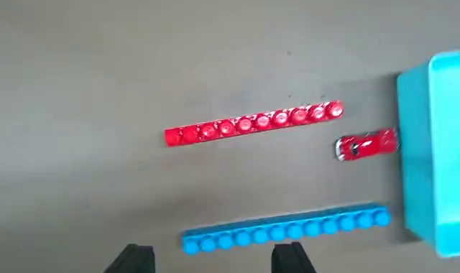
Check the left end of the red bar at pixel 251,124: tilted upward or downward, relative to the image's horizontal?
downward
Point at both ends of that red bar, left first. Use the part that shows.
165,140 and 343,107
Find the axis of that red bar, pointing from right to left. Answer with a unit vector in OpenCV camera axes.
[-0.98, 0.18, 0.01]
